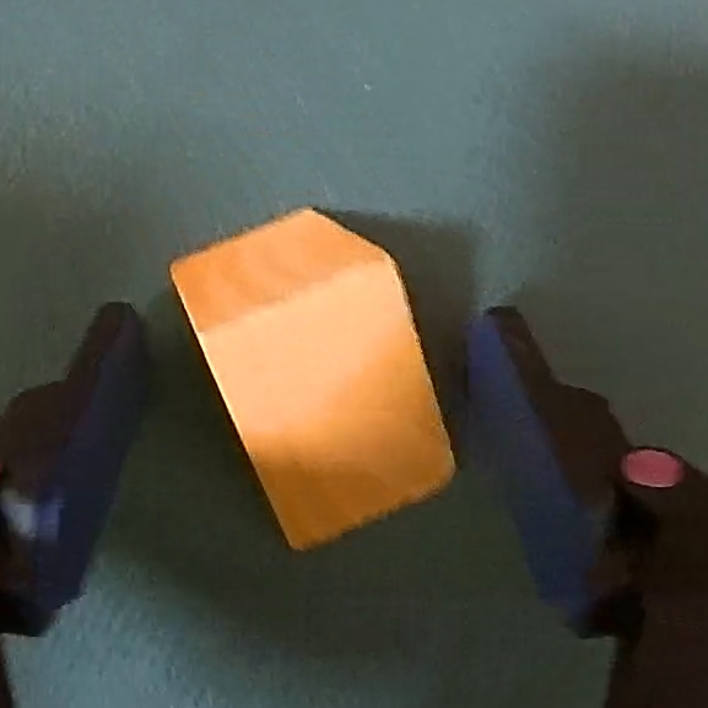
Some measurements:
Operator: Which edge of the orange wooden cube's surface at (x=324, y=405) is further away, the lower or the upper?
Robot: lower
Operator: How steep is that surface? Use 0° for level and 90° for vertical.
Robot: 44 degrees
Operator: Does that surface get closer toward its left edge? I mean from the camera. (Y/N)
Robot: Y
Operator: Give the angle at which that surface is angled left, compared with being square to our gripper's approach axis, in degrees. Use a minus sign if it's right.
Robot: -13
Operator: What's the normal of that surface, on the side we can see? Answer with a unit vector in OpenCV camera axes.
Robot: [0.28, 0.34, -0.90]
